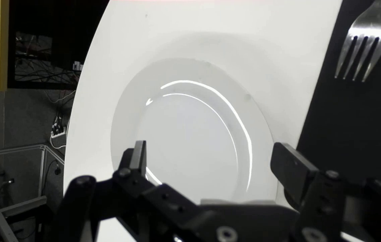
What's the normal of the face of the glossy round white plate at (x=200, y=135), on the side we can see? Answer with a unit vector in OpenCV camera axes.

(-0.54, 0.07, -0.84)

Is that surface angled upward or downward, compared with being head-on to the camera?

down

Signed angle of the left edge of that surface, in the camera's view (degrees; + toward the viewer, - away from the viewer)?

-31

